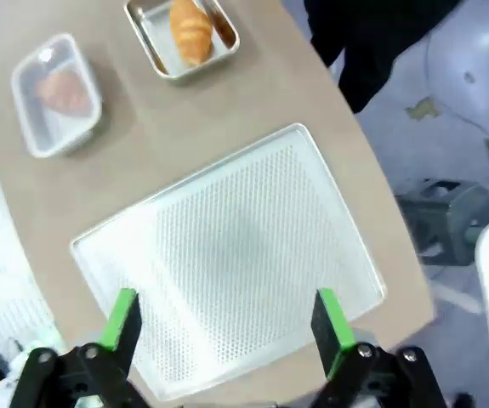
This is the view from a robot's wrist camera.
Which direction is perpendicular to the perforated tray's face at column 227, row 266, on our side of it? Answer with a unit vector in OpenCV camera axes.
(0.01, -0.02, -1.00)
